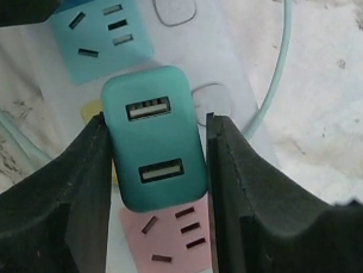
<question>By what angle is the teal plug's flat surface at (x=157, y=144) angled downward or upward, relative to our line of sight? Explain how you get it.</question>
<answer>Normal (right, down, forward): x=0.05, y=0.11, z=-0.99
Result: 7 degrees downward</answer>
